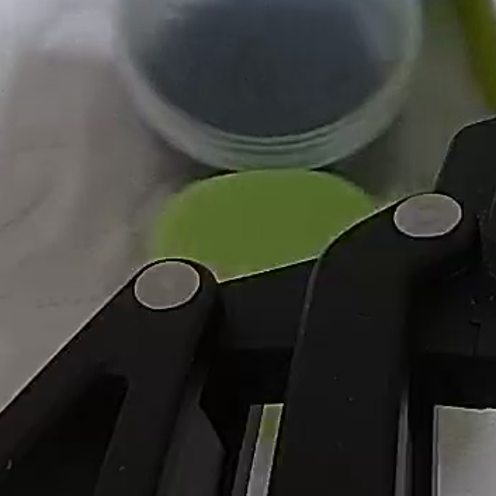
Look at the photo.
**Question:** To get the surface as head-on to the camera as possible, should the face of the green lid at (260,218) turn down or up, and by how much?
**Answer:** turn it 23° down

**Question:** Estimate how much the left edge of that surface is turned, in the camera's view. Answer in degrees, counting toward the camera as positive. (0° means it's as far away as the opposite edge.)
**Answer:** -3

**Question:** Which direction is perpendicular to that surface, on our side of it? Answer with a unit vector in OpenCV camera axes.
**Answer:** (-0.06, -0.37, -0.93)

